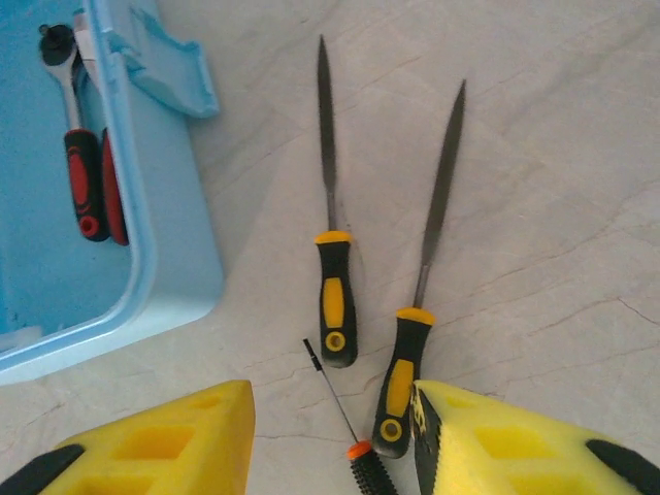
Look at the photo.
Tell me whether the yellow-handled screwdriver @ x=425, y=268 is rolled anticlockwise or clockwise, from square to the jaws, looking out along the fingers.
Clockwise.
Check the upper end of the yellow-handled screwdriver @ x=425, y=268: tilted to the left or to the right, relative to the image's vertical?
To the right.
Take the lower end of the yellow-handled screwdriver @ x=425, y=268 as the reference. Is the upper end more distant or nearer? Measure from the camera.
More distant.
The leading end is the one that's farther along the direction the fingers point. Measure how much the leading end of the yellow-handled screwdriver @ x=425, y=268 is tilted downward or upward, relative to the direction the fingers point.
Upward by 49 degrees.
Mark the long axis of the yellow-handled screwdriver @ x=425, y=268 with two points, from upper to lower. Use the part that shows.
x=465, y=81 and x=384, y=454
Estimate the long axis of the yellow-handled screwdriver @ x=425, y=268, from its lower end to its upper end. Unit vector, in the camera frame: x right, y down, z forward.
[0.26, -0.93, 0.26]
